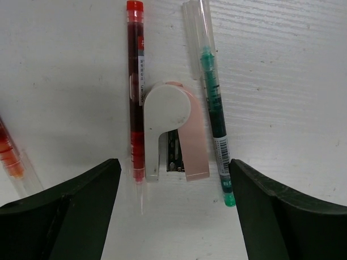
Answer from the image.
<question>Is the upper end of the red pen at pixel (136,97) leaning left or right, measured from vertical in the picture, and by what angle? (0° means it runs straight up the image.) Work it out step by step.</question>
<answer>Ends: upper (135,0); lower (138,182)
Result: Left by 1 degree.</answer>
